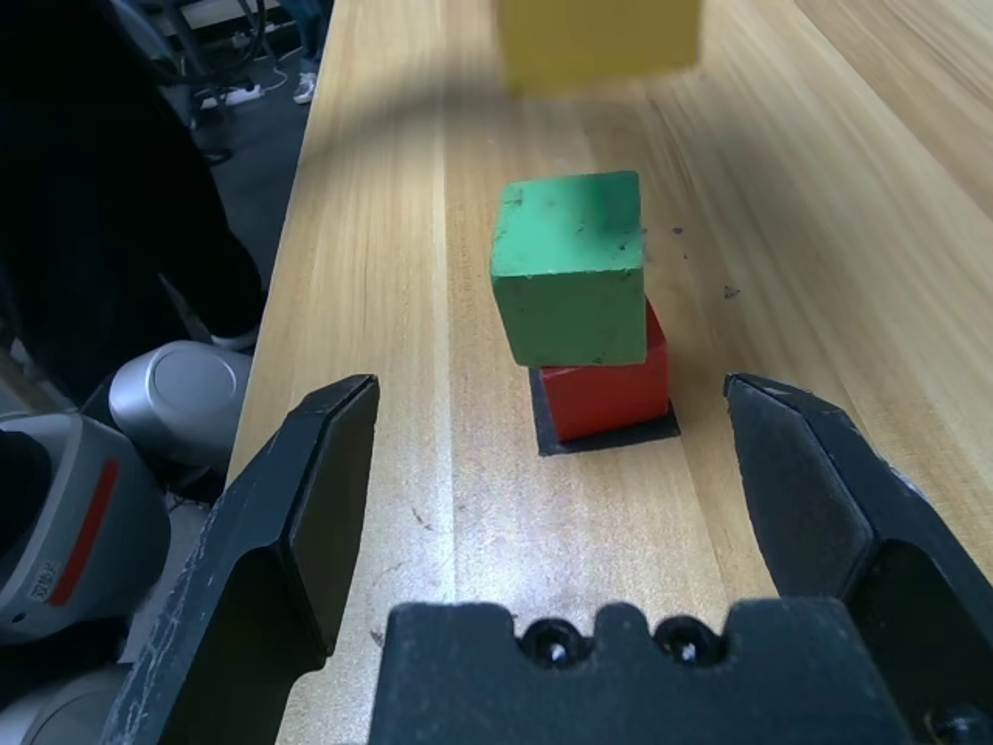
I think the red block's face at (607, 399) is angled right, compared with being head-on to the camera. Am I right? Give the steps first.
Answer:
Normal (right, down, forward): x=0.14, y=0.71, z=-0.69
Result: yes
